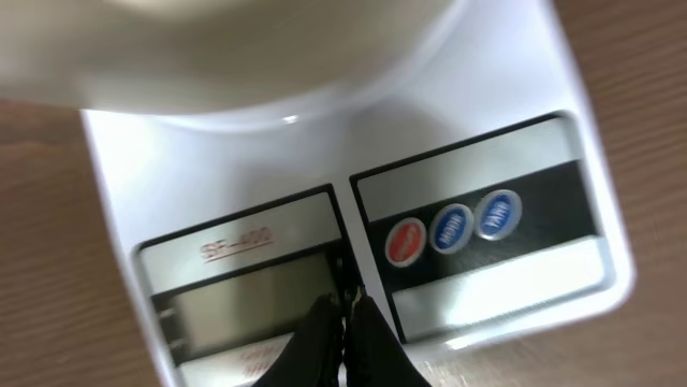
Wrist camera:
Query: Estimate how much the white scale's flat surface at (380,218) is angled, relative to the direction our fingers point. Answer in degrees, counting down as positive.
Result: -24
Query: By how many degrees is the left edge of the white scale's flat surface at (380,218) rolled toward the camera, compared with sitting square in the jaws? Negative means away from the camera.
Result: -3
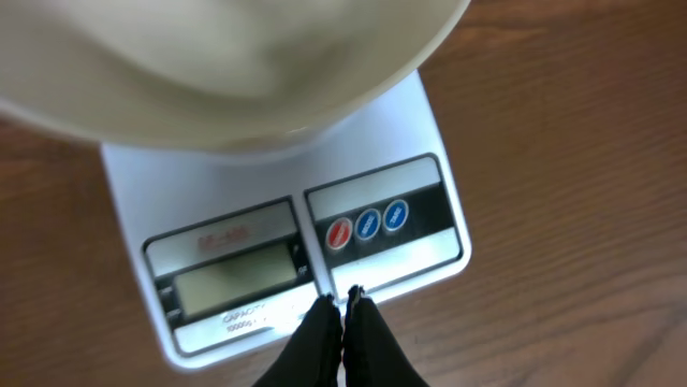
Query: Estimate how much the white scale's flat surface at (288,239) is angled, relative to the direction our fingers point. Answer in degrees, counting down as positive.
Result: -27
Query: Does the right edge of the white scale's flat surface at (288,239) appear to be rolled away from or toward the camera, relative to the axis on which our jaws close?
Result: away
